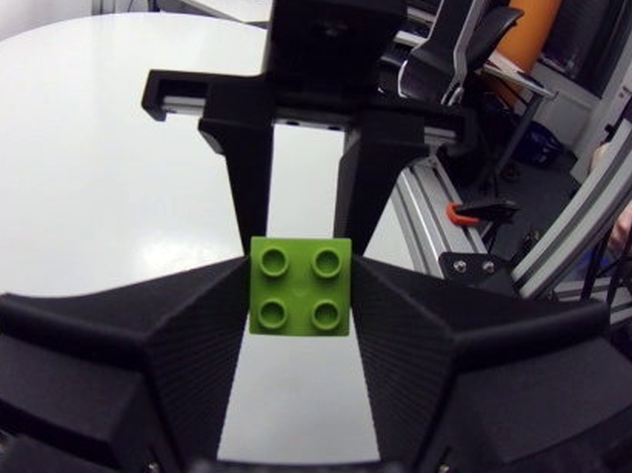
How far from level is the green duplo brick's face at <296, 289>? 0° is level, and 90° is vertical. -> 38 degrees.
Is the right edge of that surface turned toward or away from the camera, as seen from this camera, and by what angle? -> Away from the camera by 1 degree.
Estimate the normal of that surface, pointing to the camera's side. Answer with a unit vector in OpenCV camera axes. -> (0.07, -0.09, -0.99)
